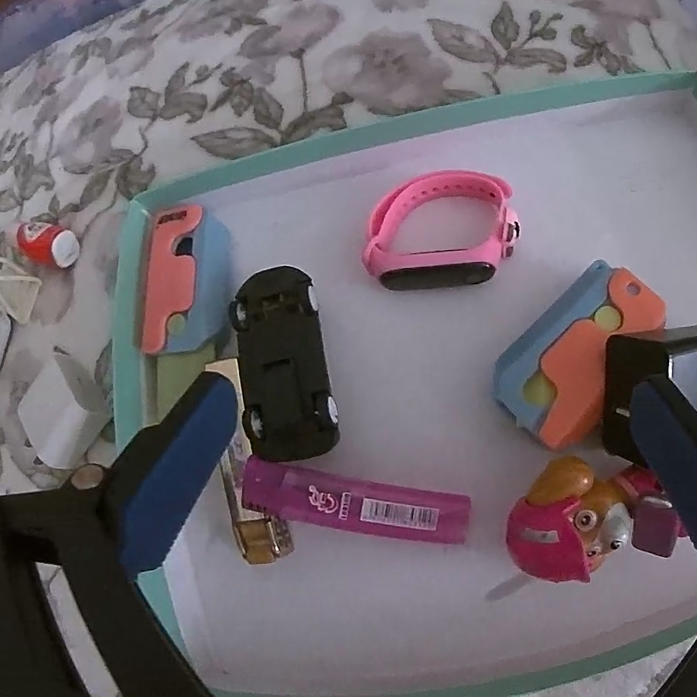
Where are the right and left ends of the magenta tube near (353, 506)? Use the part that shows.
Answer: (469, 521) and (239, 480)
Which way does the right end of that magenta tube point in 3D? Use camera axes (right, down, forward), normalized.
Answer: [0.98, 0.20, -0.03]
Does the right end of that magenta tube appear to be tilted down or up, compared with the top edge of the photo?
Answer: Down
